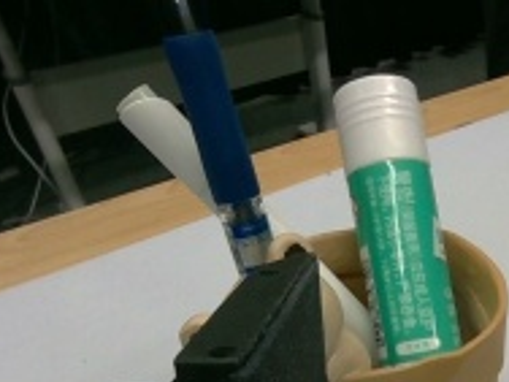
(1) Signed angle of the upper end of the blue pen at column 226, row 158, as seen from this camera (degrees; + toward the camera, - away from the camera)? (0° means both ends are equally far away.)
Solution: 11
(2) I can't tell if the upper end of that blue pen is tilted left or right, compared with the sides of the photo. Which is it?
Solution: left
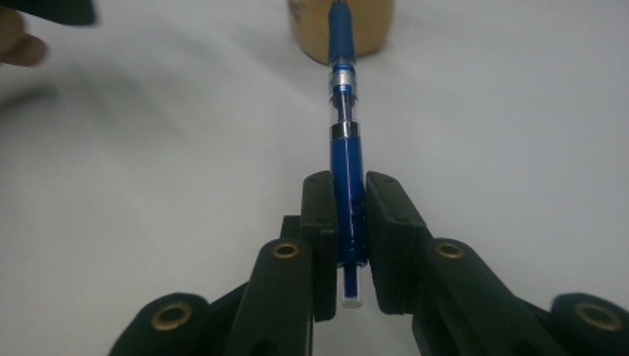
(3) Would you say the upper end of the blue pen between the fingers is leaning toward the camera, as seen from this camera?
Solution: no
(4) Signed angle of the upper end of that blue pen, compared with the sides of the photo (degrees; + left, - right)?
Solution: 3
